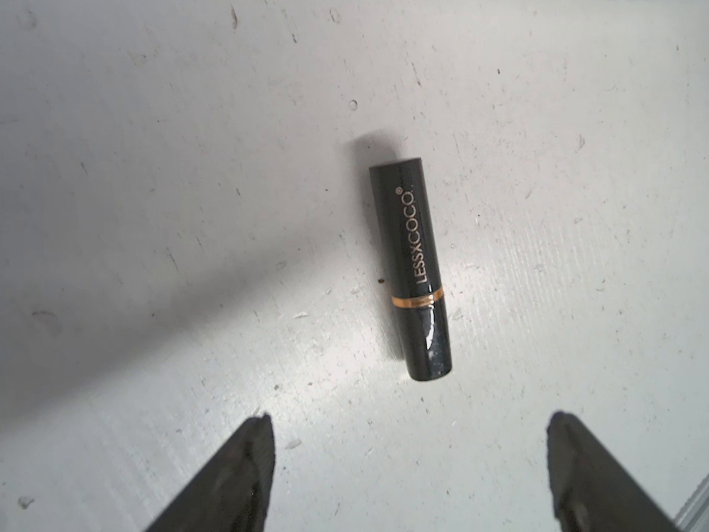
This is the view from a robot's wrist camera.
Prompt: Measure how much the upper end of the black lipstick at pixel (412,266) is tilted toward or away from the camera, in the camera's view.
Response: toward the camera by 17°

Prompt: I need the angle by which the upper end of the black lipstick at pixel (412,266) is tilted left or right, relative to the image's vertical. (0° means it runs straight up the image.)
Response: left by 9°

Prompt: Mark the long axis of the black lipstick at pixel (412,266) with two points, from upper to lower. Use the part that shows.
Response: (396,161) and (430,381)

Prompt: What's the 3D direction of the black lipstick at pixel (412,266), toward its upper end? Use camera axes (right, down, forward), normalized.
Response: [-0.18, -0.95, -0.26]

